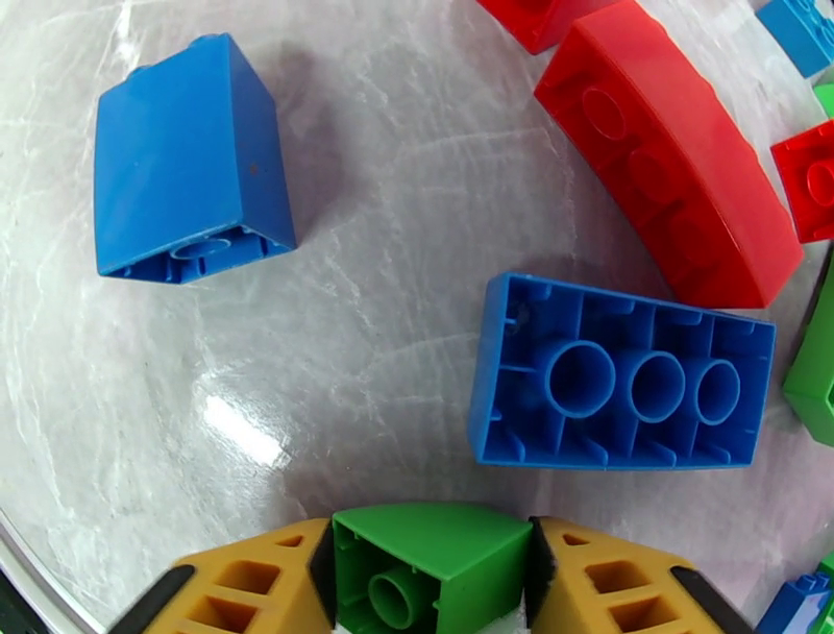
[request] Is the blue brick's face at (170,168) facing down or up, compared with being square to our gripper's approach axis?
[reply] Up
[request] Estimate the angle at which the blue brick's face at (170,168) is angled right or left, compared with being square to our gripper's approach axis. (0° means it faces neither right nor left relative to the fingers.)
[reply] Right by 1 degree
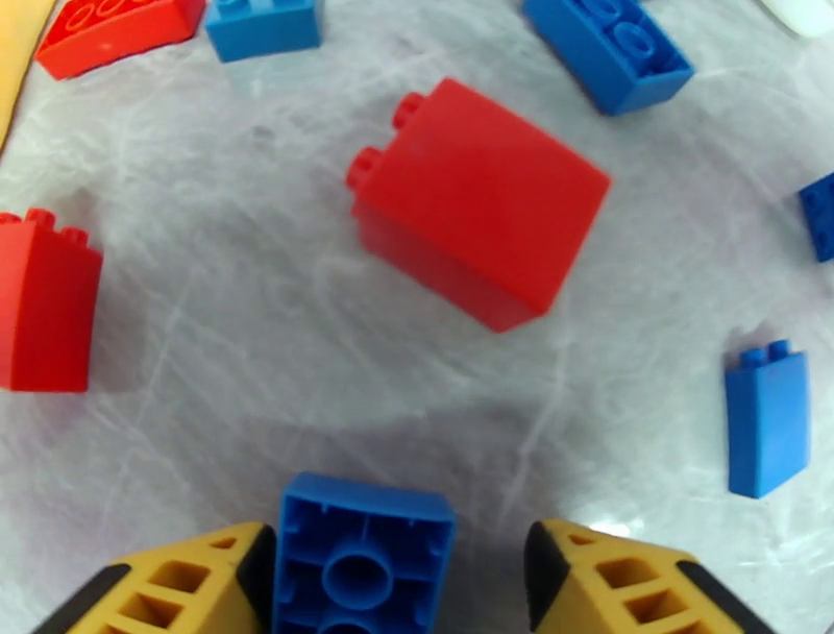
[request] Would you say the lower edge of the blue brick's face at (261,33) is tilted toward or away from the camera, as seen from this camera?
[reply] Away from the camera
